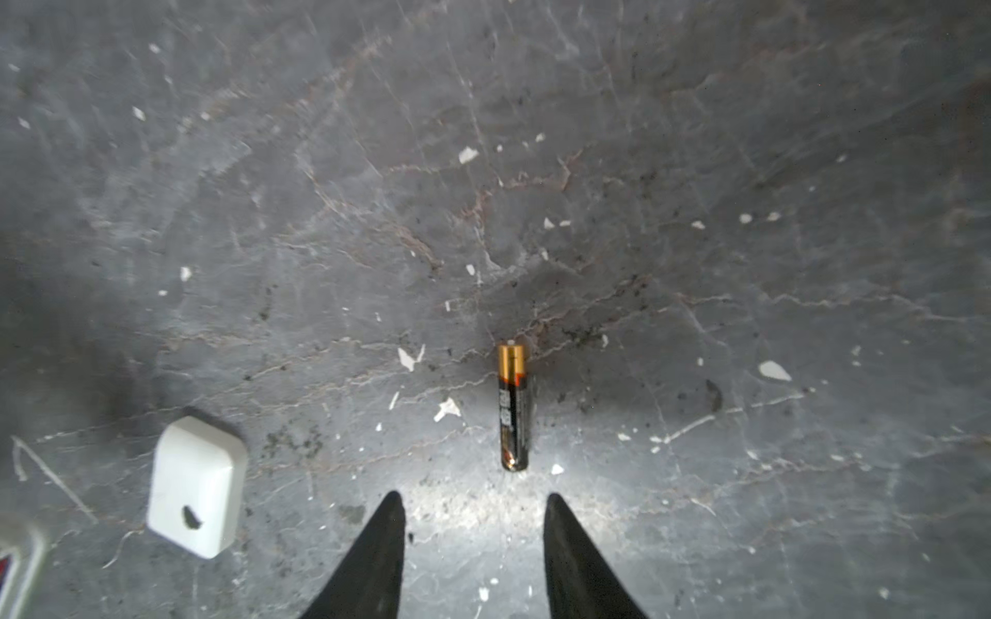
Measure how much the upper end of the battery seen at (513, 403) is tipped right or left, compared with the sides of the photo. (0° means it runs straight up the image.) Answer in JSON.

{"direction": "left", "degrees": 3}

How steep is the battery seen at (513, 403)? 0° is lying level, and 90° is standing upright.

2°

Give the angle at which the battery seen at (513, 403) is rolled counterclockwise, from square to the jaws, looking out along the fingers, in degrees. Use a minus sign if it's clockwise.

3

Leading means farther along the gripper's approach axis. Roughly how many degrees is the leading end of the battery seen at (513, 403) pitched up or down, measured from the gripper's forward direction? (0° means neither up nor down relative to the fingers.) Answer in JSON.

{"direction": "up", "degrees": 66}

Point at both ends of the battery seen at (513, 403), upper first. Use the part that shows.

(510, 340) and (516, 471)

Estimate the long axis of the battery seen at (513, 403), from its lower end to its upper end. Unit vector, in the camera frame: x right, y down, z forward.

(-0.05, -1.00, -0.05)

